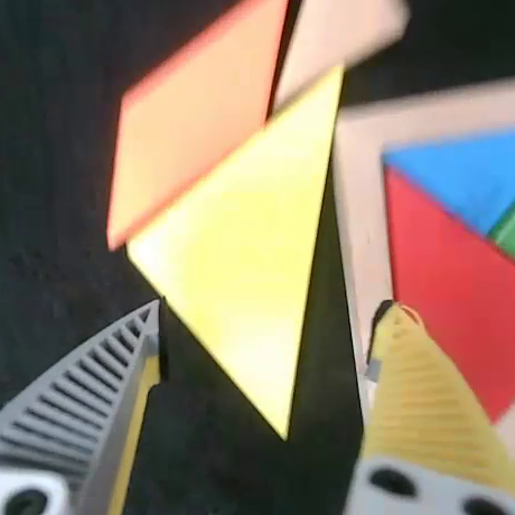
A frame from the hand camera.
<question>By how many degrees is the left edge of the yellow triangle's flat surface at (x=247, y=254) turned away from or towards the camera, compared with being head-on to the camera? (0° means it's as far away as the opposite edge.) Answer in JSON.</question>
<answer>{"direction": "towards", "degrees": 4}</answer>
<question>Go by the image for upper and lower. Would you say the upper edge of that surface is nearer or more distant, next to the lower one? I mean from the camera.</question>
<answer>nearer</answer>
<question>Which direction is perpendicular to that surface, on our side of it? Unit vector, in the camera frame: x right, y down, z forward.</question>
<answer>[0.09, 0.23, -0.97]</answer>
